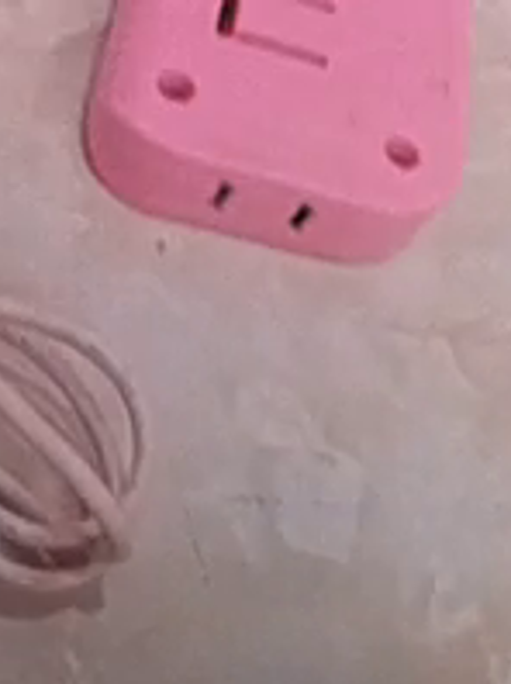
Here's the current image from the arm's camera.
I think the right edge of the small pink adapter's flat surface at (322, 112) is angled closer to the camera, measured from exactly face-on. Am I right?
no

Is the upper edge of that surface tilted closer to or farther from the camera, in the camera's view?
farther from the camera

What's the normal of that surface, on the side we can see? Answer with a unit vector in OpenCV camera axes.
(0.32, -0.41, -0.85)

